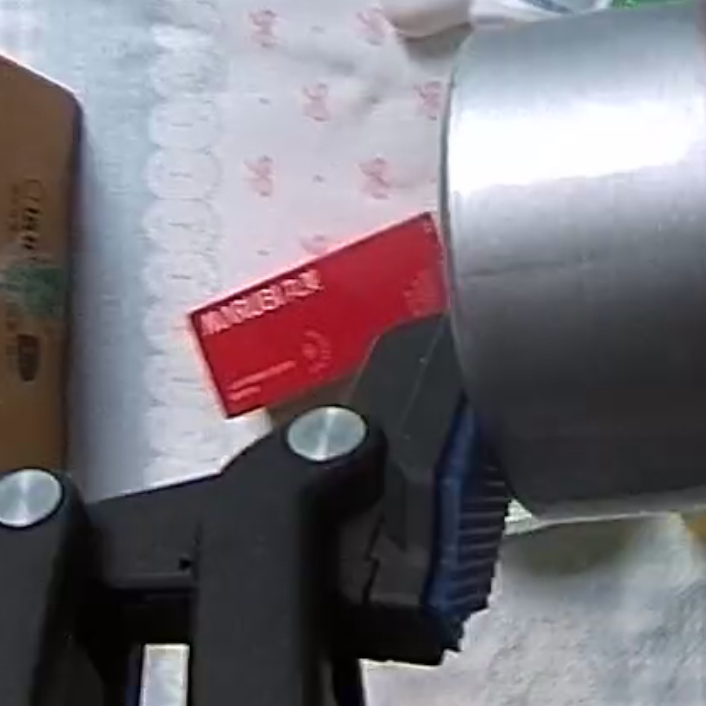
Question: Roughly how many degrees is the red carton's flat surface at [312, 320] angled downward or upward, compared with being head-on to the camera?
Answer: 0°

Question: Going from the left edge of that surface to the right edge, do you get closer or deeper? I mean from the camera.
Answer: closer

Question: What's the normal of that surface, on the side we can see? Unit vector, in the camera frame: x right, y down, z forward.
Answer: x=-0.31, y=0.03, z=-0.95

